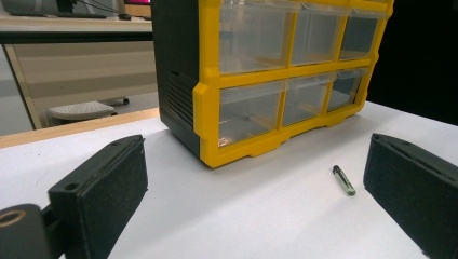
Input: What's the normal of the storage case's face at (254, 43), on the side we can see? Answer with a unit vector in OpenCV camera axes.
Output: (0.59, 0.39, -0.70)
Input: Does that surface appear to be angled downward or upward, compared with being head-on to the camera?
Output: Downward.
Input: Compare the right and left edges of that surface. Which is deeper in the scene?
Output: The right edge.
